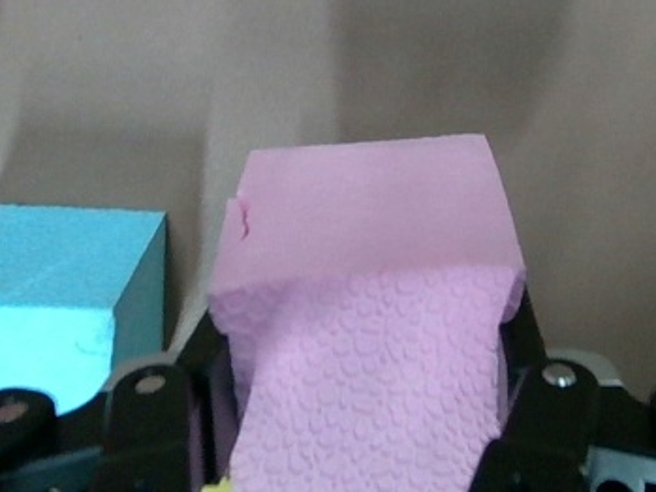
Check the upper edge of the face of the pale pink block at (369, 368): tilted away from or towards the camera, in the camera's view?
Towards.
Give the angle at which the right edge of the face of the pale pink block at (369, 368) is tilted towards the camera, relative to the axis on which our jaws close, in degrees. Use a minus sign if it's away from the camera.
-4
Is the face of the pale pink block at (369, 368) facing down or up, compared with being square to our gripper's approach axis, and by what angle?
Down by 2 degrees.
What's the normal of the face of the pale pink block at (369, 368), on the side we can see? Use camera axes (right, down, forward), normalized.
x=-0.04, y=0.41, z=-0.91
